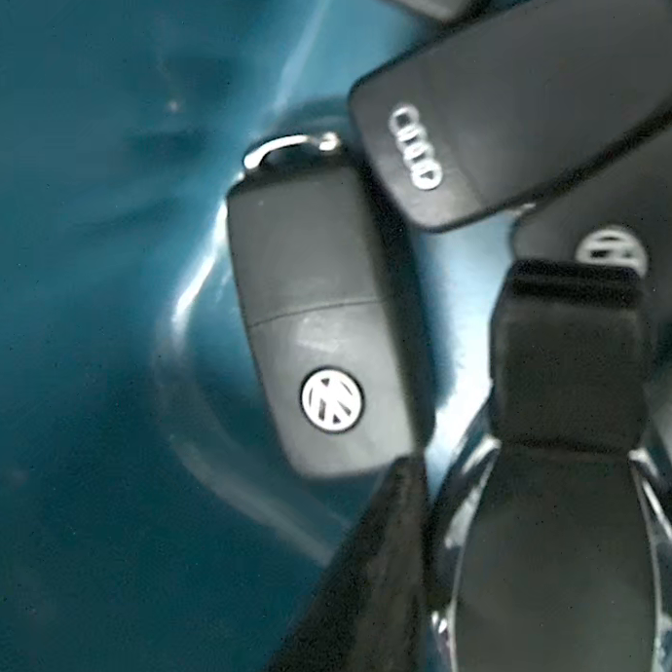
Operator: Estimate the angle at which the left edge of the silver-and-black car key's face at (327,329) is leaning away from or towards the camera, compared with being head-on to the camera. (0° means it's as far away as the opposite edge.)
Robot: Away by 23 degrees.
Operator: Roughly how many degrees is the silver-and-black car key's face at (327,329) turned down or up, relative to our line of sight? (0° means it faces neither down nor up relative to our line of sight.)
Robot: Down by 24 degrees.
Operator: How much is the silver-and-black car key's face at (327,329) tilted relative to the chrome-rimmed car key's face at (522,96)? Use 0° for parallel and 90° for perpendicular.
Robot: 2 degrees.
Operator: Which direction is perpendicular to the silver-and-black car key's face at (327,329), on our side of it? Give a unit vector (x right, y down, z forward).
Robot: (-0.35, 0.38, -0.86)
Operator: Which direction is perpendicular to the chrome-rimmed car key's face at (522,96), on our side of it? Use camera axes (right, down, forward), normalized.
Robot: (-0.35, 0.35, -0.87)
